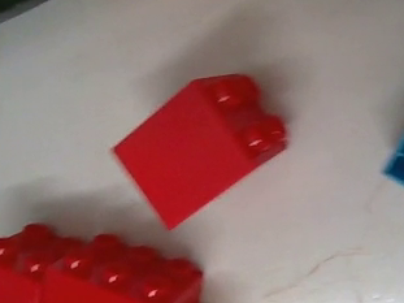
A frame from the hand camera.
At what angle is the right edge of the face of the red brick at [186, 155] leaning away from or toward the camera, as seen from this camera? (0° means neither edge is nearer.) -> 29 deg toward
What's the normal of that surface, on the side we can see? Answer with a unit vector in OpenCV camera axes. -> [-0.45, 0.20, -0.87]
